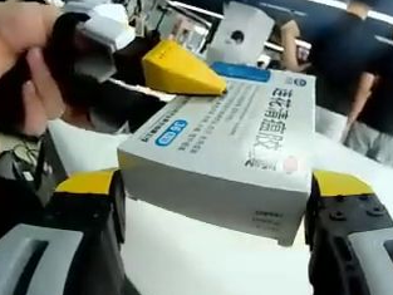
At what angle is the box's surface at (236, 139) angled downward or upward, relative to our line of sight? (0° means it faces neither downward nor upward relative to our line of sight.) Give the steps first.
Normal (right, down, forward): x=-0.03, y=-0.77, z=-0.63
Result: up by 52°
